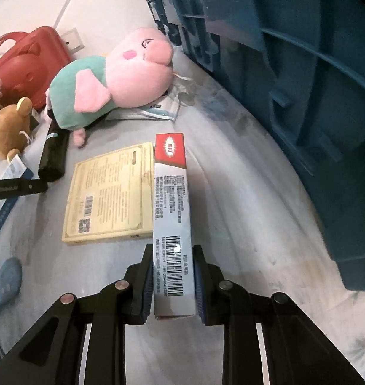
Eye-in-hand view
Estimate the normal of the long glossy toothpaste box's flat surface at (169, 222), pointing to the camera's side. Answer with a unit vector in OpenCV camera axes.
[0.00, -0.42, -0.91]
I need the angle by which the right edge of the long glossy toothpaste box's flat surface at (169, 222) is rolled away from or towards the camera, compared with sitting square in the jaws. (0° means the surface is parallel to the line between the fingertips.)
3° towards
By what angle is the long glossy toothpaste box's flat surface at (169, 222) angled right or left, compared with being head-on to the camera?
4° left
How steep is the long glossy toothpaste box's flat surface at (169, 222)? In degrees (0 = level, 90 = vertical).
9°
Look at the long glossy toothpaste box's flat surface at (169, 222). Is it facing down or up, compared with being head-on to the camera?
Up
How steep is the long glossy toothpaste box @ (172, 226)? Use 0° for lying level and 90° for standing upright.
3°
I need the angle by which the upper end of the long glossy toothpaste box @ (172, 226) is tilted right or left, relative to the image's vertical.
1° left
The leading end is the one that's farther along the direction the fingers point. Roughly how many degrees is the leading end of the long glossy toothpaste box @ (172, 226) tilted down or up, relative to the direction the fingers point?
53° up
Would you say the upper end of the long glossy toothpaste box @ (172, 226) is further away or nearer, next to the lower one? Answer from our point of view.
Further away
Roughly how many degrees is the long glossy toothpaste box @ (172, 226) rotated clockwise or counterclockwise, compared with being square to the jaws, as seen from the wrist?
2° counterclockwise
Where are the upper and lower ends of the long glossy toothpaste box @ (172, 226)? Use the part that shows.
(170, 132) and (174, 318)
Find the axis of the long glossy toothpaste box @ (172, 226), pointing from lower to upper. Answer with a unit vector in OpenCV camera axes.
[-0.04, -0.90, 0.42]
